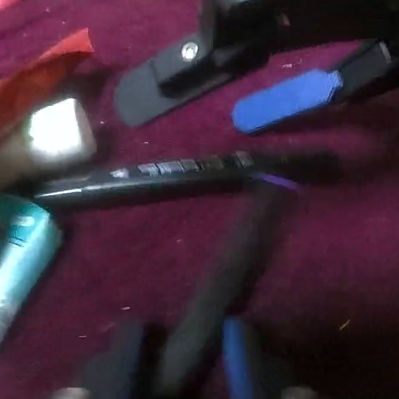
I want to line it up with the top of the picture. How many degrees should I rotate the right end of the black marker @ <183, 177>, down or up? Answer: turn it 8° down
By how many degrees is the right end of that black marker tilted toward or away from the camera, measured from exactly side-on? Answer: 6° away
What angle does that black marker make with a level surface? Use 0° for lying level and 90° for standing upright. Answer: 3°
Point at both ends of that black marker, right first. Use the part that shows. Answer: <339, 159> and <29, 201>
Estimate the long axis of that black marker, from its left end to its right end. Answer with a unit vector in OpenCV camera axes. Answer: x=0.98, y=-0.14, z=0.12
